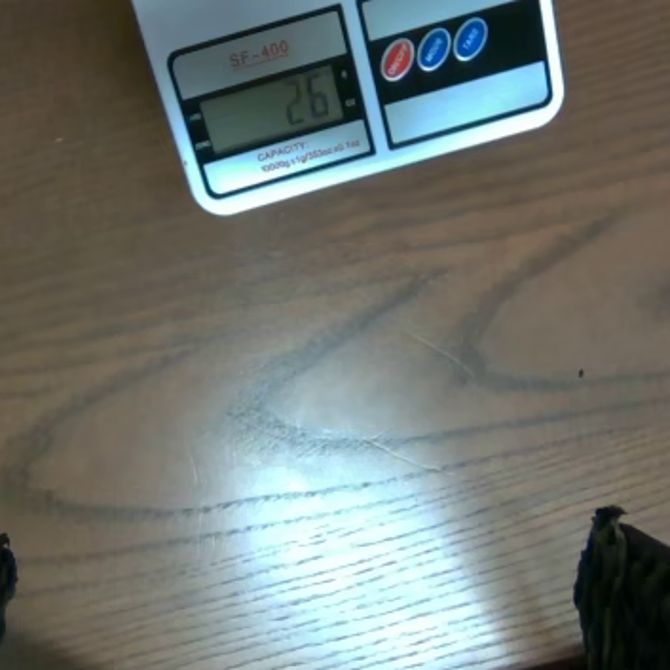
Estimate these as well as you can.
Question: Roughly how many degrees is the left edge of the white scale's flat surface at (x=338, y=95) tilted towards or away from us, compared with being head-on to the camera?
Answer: towards by 7°

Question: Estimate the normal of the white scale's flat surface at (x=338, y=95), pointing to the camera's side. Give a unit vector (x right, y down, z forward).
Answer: [0.12, 0.25, -0.96]

